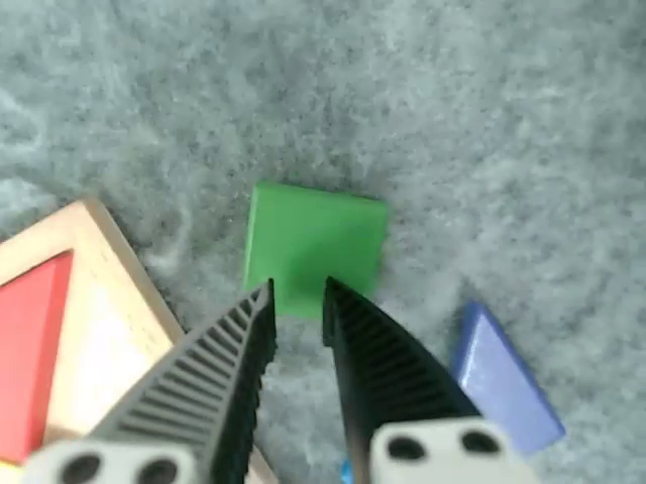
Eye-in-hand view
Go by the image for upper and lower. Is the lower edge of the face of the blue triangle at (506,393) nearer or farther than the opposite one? farther
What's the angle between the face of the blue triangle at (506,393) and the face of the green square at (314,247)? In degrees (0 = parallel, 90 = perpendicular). 4°
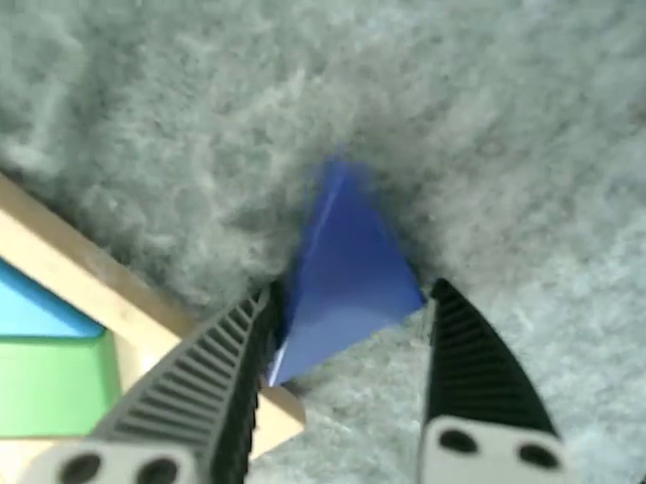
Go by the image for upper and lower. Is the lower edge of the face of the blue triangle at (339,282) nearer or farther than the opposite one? farther
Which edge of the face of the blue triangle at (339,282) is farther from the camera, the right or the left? the right edge
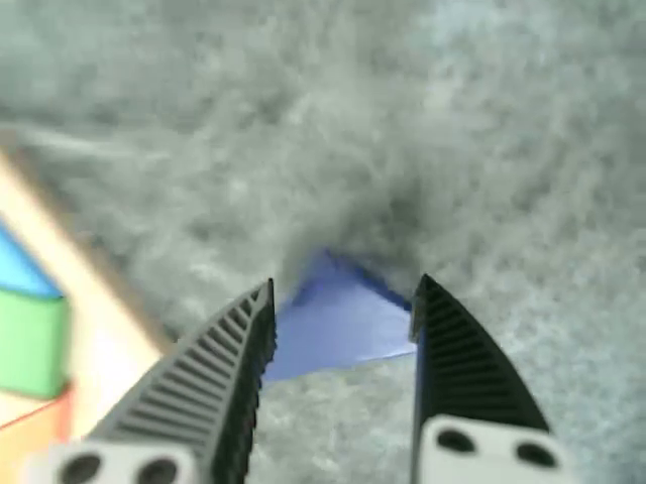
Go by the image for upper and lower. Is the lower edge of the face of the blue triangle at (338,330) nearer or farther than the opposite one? farther
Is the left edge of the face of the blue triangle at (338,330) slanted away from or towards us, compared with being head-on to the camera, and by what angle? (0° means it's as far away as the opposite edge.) 0°
